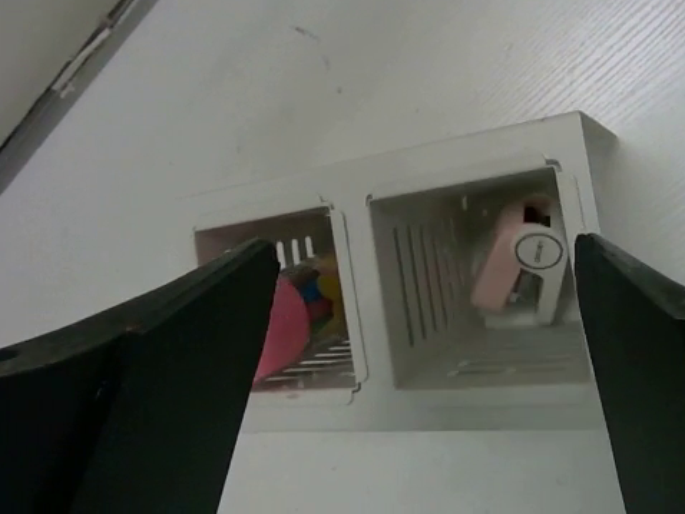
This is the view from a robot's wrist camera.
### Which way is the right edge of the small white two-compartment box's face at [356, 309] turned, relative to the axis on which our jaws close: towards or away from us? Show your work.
Normal (right, down, forward): (-0.53, 0.11, -0.84)
Line between the fingertips: (0.98, 0.00, -0.18)
Result: Towards us

